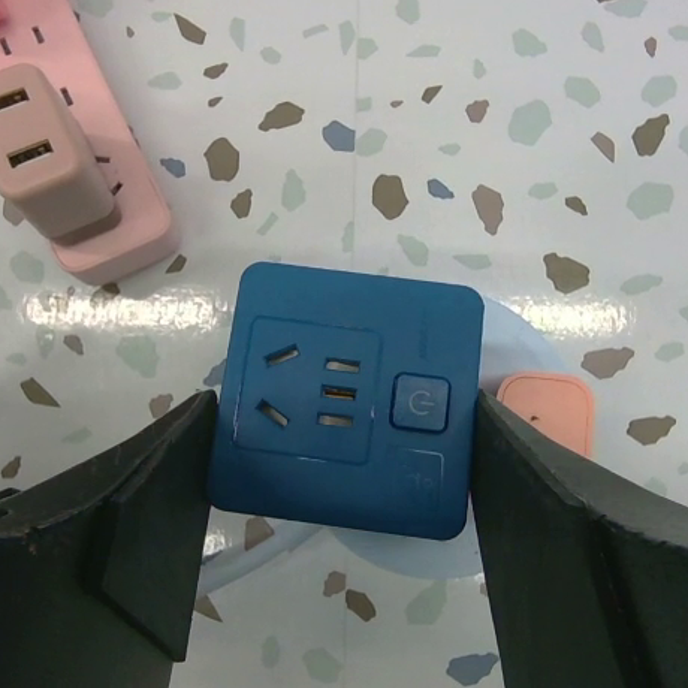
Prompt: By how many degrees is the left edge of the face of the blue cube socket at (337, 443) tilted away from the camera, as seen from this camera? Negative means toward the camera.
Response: 1

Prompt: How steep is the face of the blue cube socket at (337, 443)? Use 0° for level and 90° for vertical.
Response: 1 deg.

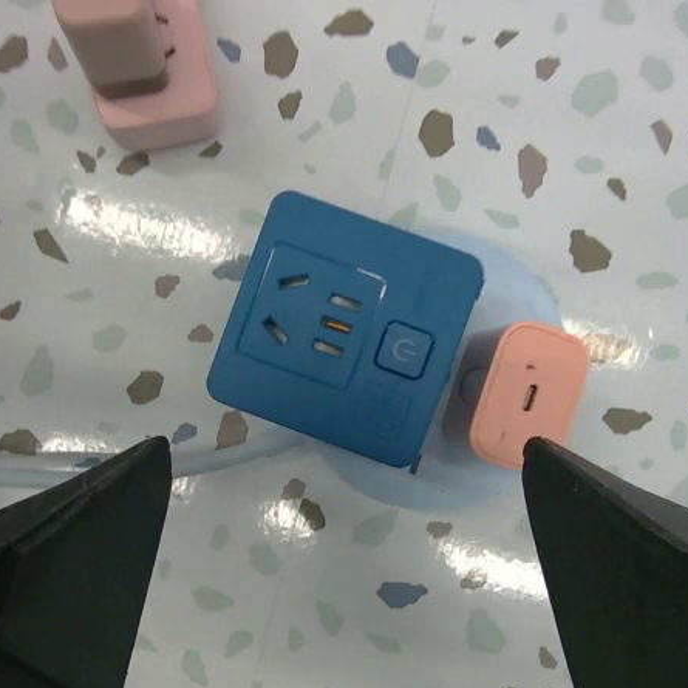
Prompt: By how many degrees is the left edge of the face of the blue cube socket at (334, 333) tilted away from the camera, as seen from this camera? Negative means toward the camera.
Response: 3

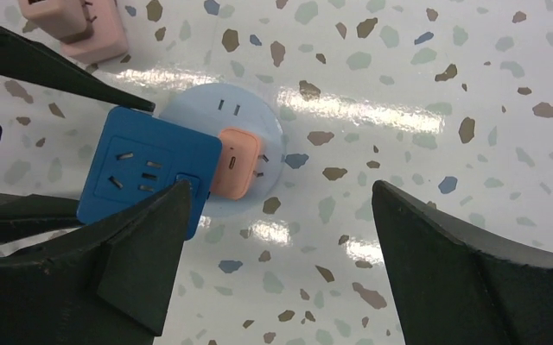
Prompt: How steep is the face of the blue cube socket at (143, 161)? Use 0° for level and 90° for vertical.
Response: 27 deg.

